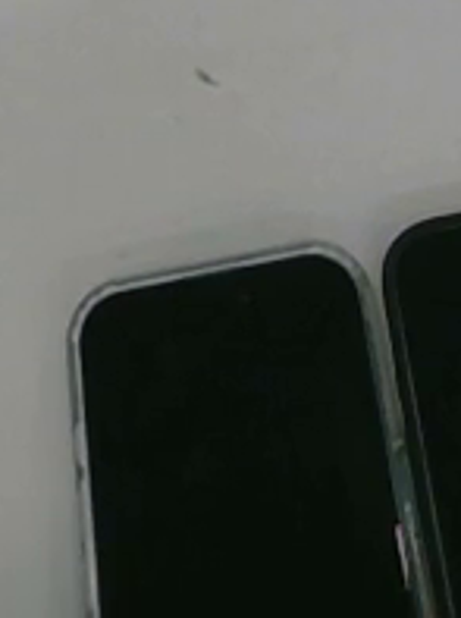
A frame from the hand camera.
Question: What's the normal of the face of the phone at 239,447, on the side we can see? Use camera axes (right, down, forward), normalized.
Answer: (-0.26, -0.16, -0.95)

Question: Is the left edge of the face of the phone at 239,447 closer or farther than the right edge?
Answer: Farther.

